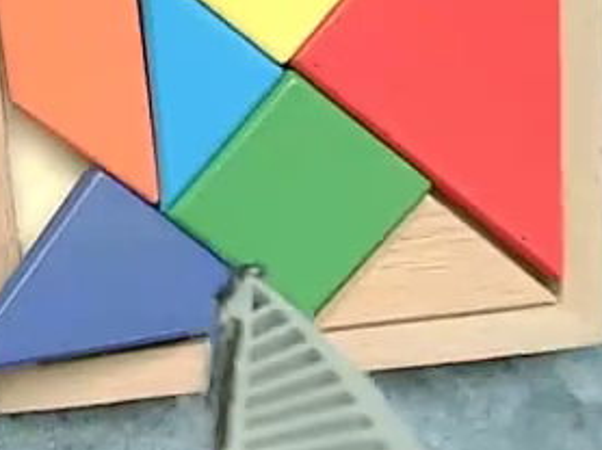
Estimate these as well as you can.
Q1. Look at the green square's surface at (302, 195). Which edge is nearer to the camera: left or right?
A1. The left edge

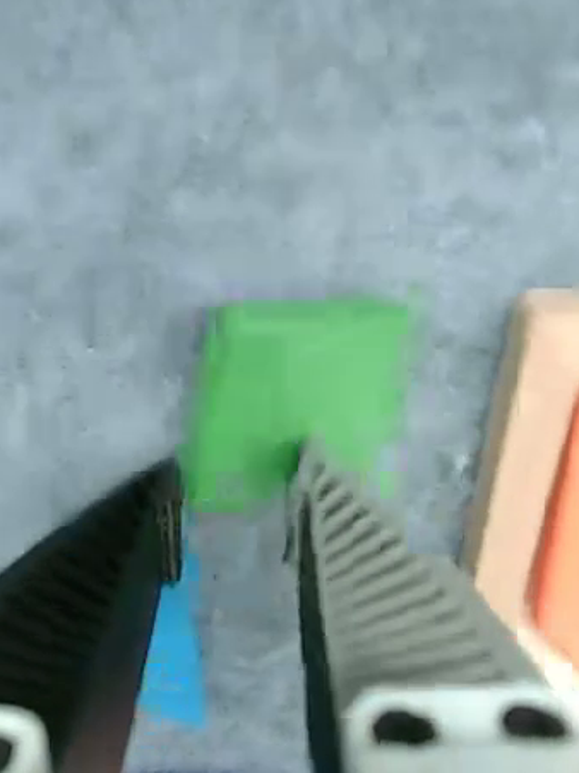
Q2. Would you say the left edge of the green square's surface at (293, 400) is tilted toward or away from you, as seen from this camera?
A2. Toward me

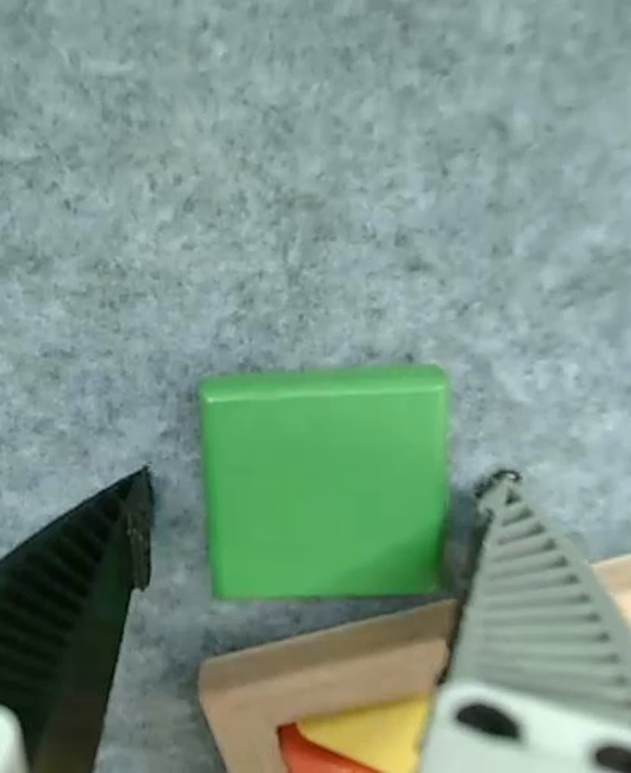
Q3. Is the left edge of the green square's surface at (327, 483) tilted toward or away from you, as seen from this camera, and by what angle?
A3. 7 degrees toward me

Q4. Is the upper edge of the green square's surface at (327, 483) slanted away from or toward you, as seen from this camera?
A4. Toward me

